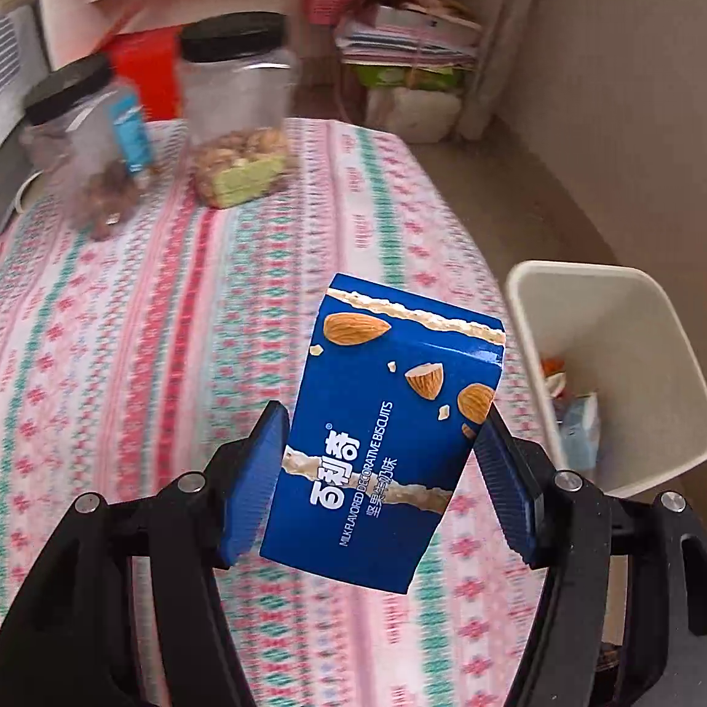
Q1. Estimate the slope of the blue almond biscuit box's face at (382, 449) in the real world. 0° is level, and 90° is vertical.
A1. 35°

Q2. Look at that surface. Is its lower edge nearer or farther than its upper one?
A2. Farther

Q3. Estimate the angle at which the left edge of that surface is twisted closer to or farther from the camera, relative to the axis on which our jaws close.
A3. Farther from the camera by 2°

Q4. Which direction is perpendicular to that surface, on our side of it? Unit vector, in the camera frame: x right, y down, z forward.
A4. (-0.09, 0.13, -0.99)

